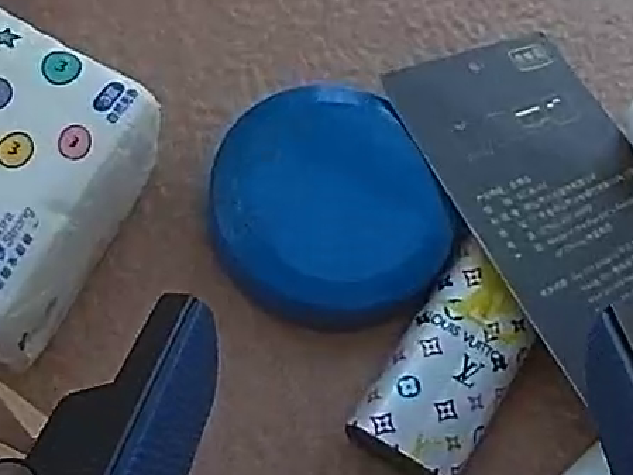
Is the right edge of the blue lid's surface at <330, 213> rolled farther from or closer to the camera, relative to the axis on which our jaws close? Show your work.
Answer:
Normal (right, down, forward): [0.15, -0.35, -0.93]
Line between the fingertips: [1.00, 0.01, -0.08]
Result: Farther from the camera.
